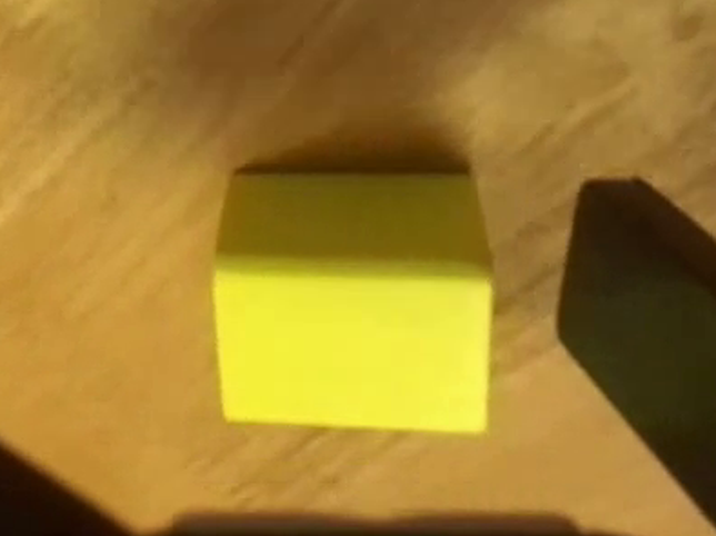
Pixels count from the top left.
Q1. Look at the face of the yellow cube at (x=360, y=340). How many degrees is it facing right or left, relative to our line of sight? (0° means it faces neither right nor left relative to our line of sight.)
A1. 2 degrees left.

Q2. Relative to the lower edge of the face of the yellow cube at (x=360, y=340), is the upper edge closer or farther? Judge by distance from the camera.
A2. Closer.

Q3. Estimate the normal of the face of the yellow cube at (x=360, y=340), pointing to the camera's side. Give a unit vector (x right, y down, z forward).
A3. x=-0.02, y=0.61, z=-0.79

